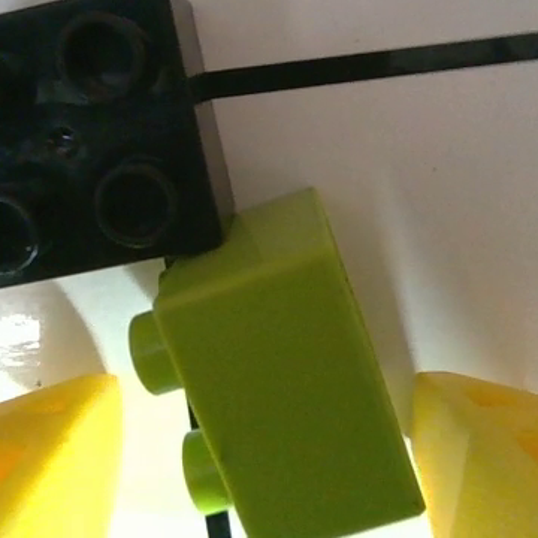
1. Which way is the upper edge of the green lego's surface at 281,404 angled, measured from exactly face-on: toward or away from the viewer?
toward the viewer
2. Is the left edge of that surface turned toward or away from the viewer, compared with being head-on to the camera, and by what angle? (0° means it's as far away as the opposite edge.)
0 degrees
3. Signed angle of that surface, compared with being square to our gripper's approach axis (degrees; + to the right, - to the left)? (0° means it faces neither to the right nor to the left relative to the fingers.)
-2
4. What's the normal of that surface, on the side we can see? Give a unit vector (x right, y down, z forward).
[-0.02, 0.35, -0.94]
